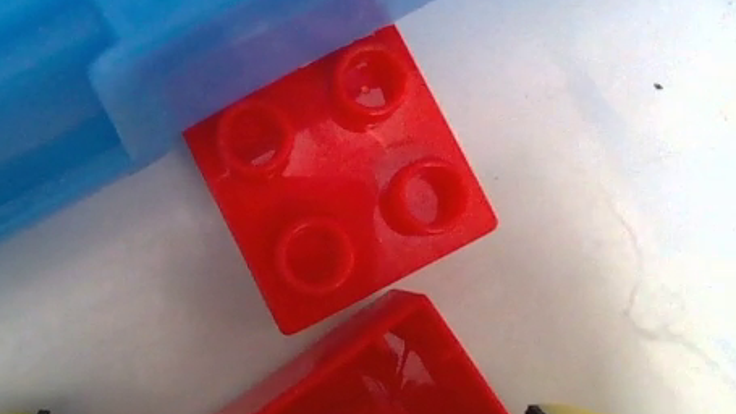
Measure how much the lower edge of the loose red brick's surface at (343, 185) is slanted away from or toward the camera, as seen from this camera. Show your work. Normal (right, down, forward): (0.11, -0.08, -0.99)
Result: 6° toward
